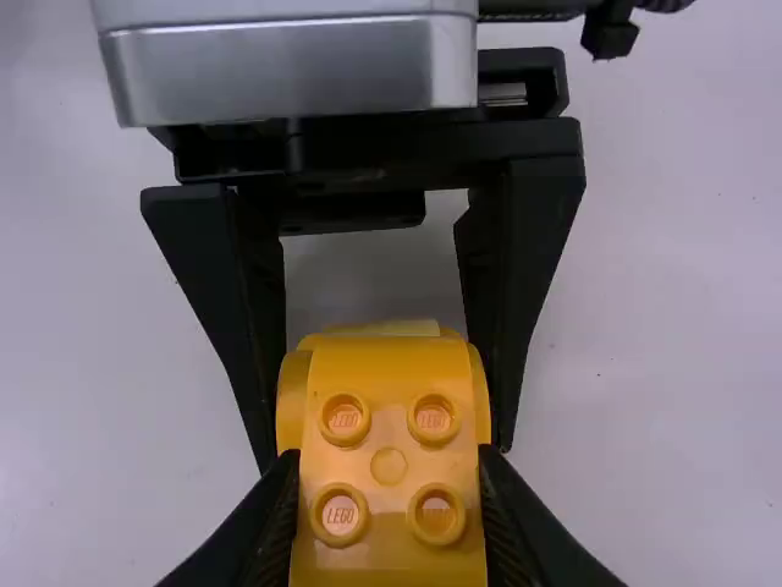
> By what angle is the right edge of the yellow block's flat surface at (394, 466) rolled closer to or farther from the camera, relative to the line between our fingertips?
farther by 2 deg
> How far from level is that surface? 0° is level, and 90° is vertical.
7 deg
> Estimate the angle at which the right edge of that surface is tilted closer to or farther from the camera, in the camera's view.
farther by 2 deg
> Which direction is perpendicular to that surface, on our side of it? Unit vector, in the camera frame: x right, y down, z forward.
x=0.02, y=-0.45, z=-0.89
